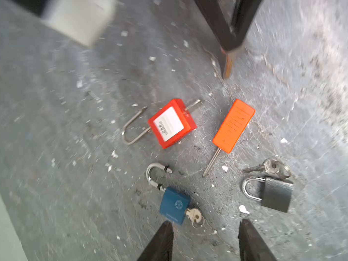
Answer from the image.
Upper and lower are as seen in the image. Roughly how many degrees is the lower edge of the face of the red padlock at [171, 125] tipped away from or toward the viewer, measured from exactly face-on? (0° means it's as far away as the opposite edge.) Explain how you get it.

Normal (right, down, forward): x=-0.48, y=0.14, z=-0.87
Result: Away by 8 degrees

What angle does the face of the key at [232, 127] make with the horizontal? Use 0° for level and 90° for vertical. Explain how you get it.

Normal (right, down, forward): x=-0.47, y=0.13, z=-0.87
Up: x=-0.47, y=0.12, z=-0.88
Result: 0 degrees

